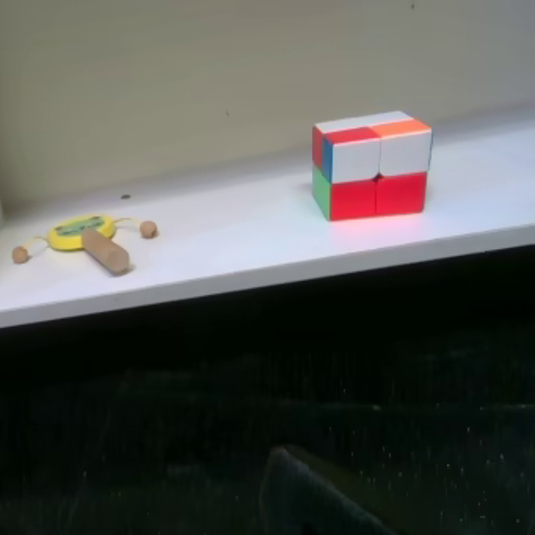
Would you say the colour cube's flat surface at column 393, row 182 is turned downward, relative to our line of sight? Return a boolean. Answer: True
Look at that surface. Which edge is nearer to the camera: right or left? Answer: Left.
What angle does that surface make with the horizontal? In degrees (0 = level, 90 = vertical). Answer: 88°.
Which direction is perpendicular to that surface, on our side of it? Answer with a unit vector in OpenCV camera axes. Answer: x=0.13, y=0.53, z=-0.84
